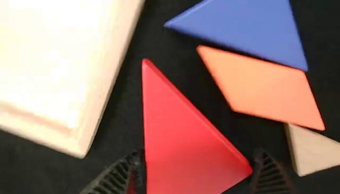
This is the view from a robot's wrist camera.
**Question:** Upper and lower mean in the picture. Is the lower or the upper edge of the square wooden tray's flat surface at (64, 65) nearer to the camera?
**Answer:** Upper

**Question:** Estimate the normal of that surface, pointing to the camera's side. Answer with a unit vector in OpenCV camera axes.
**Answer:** x=0.00, y=0.32, z=-0.95

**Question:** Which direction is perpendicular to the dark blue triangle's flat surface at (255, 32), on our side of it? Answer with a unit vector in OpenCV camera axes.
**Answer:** x=0.00, y=0.35, z=-0.94

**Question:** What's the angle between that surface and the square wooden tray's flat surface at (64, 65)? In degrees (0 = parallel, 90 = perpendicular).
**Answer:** 2 degrees

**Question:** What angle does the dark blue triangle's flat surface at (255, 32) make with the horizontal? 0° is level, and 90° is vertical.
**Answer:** 2 degrees

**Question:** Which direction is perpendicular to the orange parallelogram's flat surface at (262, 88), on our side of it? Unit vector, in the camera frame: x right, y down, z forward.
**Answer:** x=0.02, y=0.33, z=-0.94

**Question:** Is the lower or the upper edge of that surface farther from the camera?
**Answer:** Lower

